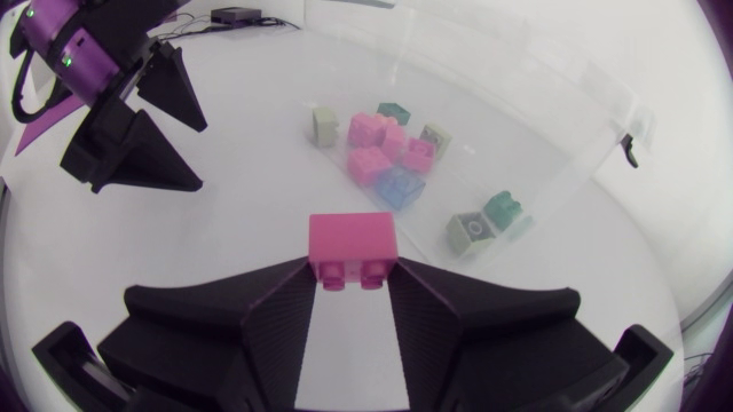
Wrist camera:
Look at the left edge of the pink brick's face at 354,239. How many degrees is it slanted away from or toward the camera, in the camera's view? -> 2° toward.
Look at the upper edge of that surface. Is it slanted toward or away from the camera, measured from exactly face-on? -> Away.
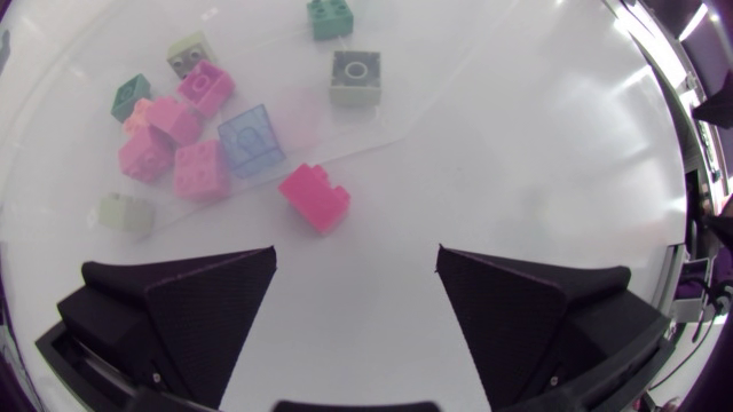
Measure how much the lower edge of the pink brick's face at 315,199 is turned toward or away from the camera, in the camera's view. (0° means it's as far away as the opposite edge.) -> 10° toward.
